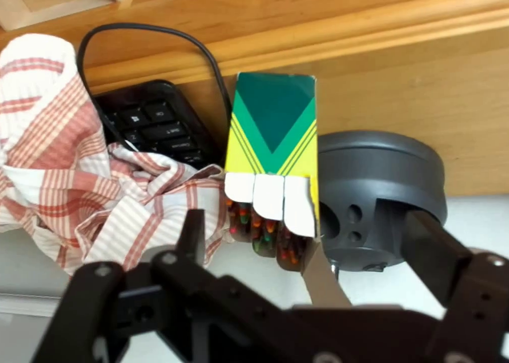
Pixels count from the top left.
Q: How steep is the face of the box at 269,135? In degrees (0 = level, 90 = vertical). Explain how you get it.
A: Normal (right, down, forward): (-0.01, -0.48, -0.88)
Up: (-0.07, 0.87, -0.49)
Result: 89°.
